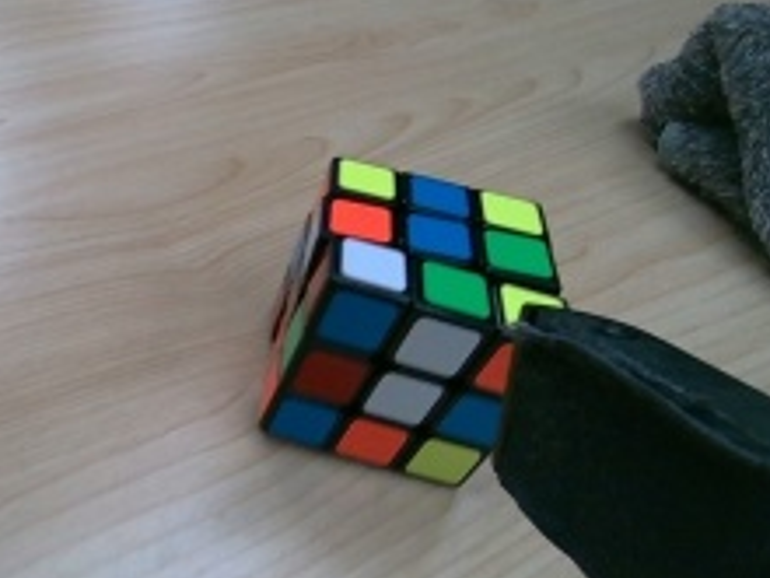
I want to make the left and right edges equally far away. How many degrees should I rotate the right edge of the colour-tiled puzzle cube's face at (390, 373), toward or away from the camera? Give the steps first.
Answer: Normal (right, down, forward): [0.03, 0.62, -0.78]
Result: Turn it toward the camera by 2 deg
